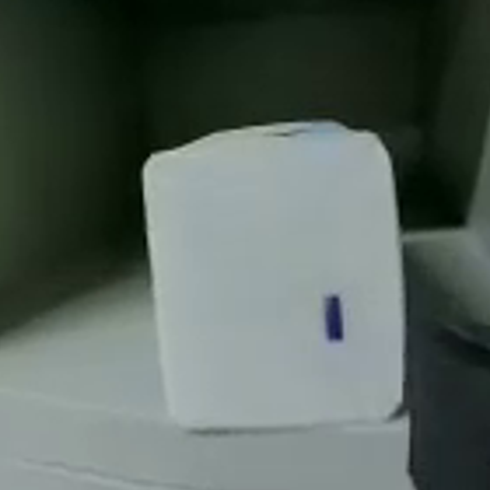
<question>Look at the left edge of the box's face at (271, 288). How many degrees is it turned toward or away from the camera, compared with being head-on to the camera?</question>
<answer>2 degrees away from the camera.</answer>
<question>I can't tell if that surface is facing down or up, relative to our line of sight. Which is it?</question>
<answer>Down.</answer>
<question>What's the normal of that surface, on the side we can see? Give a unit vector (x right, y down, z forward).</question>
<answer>(-0.08, 0.24, -0.97)</answer>
